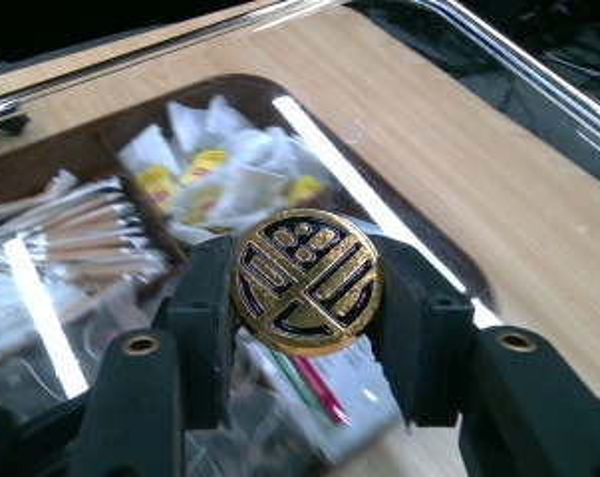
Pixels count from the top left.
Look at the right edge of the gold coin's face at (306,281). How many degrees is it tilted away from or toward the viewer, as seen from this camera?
0°
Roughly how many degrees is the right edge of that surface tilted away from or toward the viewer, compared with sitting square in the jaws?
6° toward
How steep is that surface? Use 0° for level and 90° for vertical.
10°
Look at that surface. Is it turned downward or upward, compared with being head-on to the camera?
up
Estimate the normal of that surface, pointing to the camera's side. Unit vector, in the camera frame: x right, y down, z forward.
[-0.02, -0.47, -0.88]
